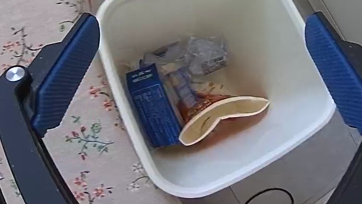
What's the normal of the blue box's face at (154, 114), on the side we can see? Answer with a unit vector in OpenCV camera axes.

x=-0.15, y=0.05, z=-0.99

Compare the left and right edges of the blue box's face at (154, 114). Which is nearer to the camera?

right

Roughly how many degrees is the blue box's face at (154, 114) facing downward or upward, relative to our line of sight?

5° down

